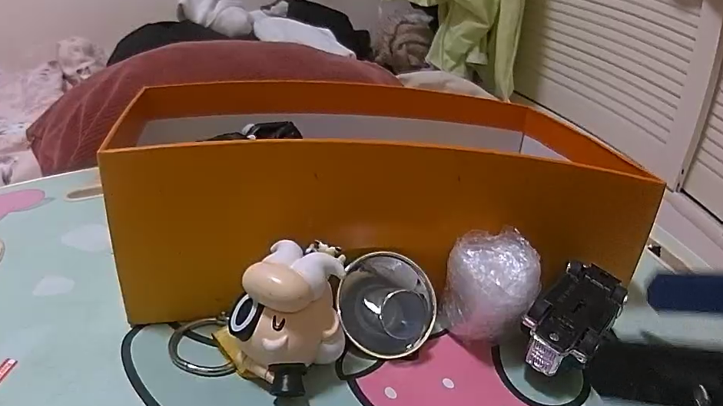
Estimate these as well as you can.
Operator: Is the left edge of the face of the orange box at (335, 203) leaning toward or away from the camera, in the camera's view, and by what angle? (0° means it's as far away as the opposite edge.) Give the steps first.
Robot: Normal (right, down, forward): x=0.27, y=0.42, z=-0.87
Result: 14 deg toward the camera.
